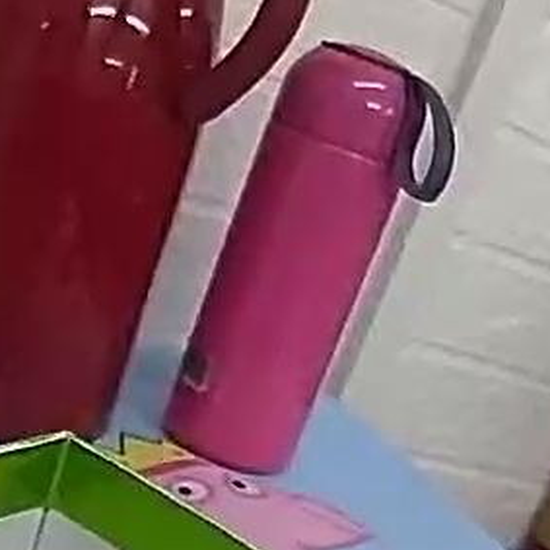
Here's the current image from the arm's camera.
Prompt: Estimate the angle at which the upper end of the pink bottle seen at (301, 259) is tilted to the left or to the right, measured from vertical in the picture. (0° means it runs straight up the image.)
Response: 24 deg right

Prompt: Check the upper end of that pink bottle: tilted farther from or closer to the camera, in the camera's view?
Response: Closer

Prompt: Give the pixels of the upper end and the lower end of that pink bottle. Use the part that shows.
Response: (390, 57) and (212, 463)

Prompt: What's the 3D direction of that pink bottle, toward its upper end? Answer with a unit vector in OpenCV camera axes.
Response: [0.38, -0.90, -0.22]

